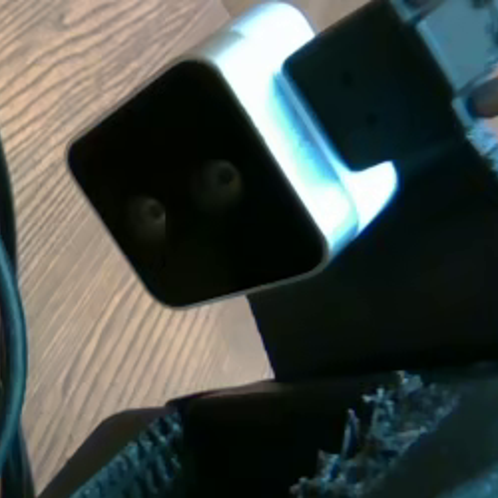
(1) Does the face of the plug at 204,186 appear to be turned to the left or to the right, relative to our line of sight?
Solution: To the left
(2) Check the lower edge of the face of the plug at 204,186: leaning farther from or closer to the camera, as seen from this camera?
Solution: Farther from the camera
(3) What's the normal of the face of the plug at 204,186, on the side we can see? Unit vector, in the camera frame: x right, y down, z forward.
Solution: (-0.47, 0.45, -0.76)
